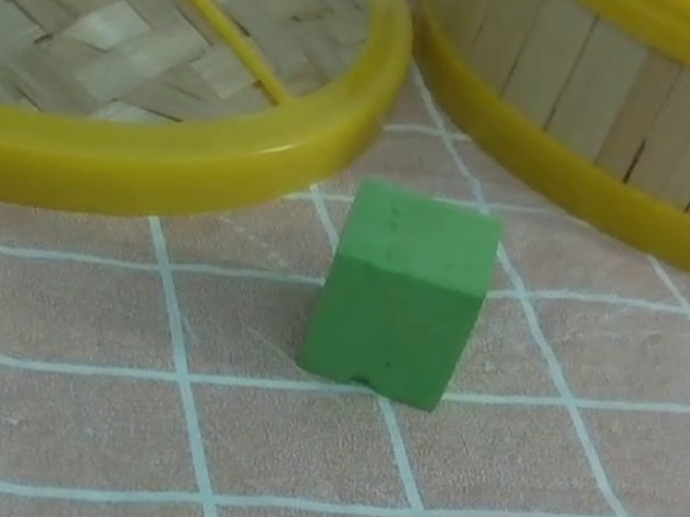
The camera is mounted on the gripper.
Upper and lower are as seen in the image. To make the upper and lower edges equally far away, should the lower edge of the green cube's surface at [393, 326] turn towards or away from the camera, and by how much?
turn it towards the camera by 34°
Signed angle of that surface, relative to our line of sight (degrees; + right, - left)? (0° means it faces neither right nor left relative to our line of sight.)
-9
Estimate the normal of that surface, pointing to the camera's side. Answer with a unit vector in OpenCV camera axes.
[-0.16, 0.51, -0.84]
